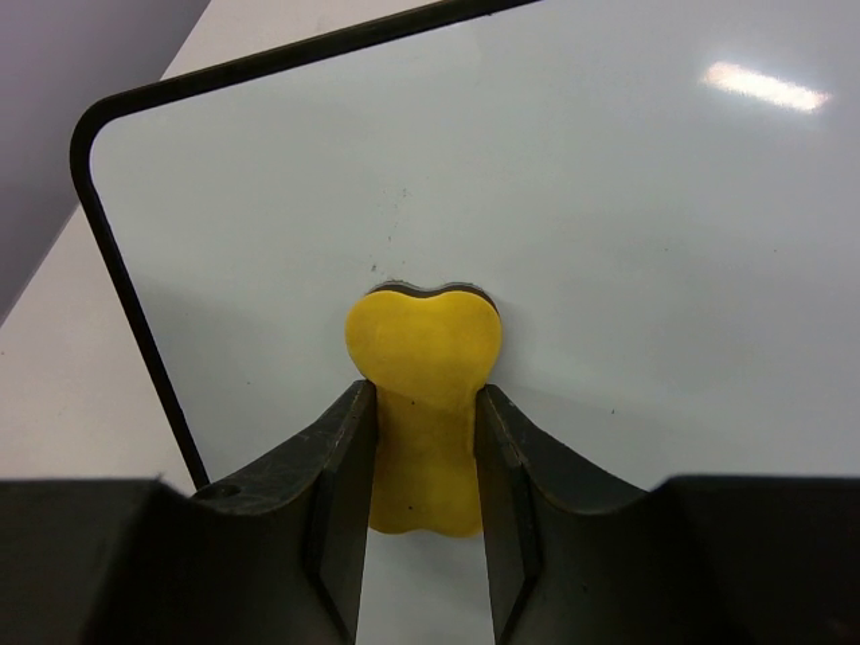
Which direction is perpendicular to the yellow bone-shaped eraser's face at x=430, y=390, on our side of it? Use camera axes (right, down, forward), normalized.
(-0.04, 0.17, -0.98)
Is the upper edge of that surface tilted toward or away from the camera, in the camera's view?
Toward the camera.
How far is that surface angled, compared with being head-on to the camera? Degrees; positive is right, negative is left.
-2
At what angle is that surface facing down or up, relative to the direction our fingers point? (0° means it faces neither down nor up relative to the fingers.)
Up by 40°.
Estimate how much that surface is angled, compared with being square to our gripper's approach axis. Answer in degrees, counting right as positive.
-4
